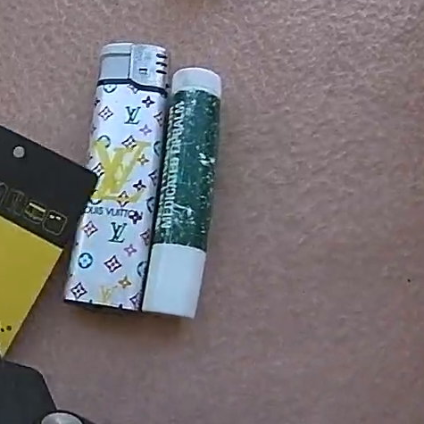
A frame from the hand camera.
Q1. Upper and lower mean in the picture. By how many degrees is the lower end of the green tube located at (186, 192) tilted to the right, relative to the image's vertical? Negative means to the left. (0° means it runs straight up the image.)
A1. -6

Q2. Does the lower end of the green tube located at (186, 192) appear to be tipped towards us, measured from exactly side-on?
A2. yes

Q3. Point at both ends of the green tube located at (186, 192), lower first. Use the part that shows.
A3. (167, 316) and (194, 68)

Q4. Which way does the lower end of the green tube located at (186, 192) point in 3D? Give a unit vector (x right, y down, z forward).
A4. x=-0.11, y=0.97, z=-0.22

